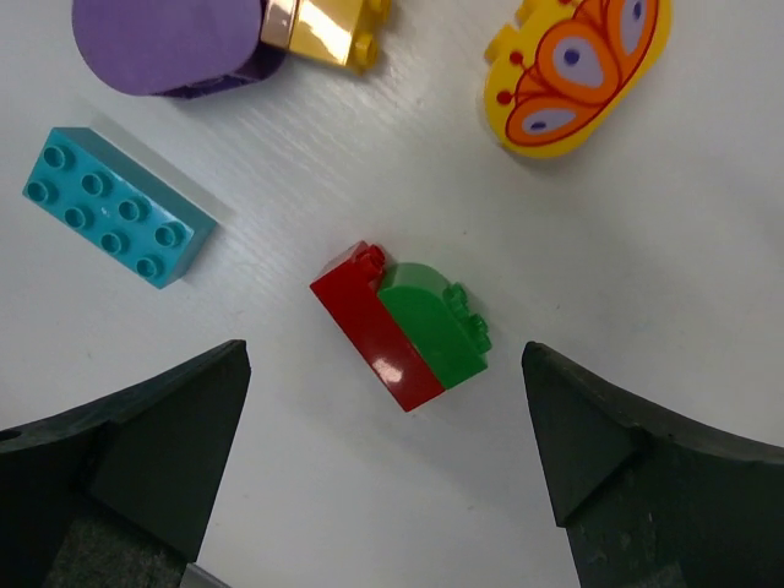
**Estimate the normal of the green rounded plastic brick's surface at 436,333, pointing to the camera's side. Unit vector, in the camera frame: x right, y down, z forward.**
[-0.10, 0.31, -0.94]

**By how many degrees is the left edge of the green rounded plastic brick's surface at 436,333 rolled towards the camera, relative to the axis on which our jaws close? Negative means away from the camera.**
-4

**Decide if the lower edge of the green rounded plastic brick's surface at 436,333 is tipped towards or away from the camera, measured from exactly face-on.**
Away.

